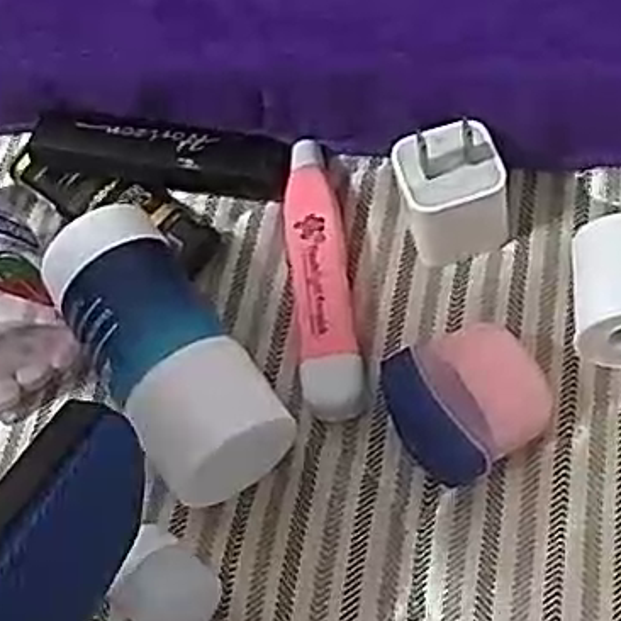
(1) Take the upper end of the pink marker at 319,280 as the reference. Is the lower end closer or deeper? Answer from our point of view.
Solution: Closer.
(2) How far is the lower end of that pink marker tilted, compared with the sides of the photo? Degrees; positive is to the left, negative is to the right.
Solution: -7
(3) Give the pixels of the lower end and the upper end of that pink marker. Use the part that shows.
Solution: 338,419 and 303,141
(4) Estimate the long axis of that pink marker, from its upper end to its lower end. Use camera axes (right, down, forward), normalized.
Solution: (0.10, 0.85, -0.53)
